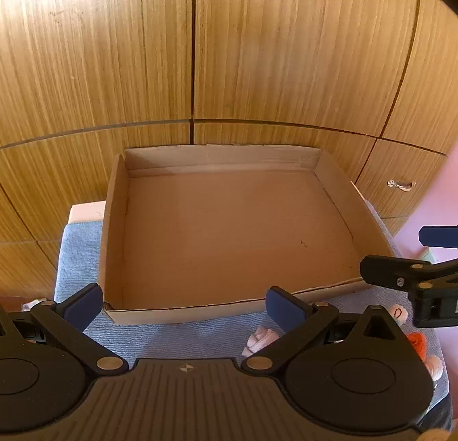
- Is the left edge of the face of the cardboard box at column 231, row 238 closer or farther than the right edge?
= closer
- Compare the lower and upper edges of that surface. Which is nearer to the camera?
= lower
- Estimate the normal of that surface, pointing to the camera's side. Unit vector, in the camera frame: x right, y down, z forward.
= (0.22, -0.56, -0.80)
